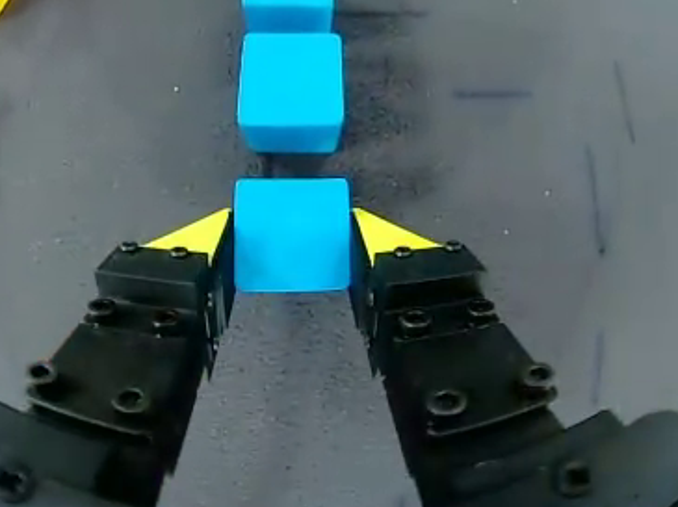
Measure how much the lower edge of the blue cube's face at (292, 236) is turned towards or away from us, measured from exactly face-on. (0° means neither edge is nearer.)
towards by 7°
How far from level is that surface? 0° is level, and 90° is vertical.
5°
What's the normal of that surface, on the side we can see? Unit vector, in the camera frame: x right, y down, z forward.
[0.10, -0.07, -0.99]
